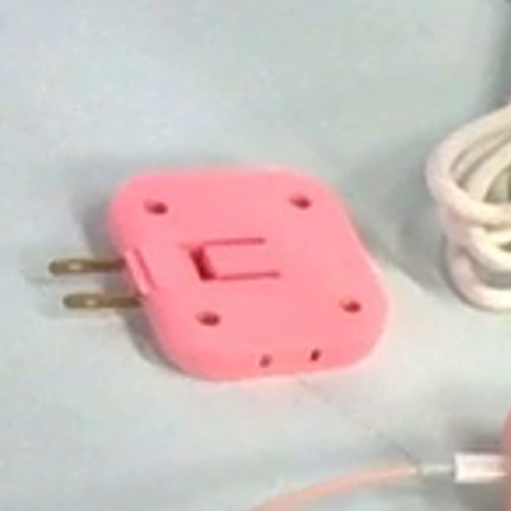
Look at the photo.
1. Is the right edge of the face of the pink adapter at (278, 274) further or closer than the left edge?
Further.
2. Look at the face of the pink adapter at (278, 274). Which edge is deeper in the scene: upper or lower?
Upper.
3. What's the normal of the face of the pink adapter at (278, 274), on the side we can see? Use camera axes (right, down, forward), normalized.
x=0.13, y=-0.57, z=-0.81
